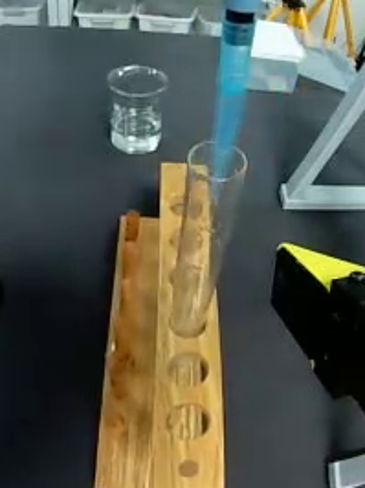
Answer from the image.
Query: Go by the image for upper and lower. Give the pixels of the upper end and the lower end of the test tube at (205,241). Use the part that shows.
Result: (228,145) and (178,335)
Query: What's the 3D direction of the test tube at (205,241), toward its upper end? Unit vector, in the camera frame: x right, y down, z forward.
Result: [0.11, -0.59, -0.80]
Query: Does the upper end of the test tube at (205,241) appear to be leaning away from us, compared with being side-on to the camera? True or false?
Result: false
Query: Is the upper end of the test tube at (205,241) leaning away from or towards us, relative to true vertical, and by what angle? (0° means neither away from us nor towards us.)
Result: away by 1°
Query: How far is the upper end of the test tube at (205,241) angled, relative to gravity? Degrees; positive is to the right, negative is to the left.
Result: 0
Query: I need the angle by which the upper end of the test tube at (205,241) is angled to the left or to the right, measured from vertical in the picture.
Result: right by 15°
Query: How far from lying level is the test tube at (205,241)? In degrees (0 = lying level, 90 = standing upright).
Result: 89°
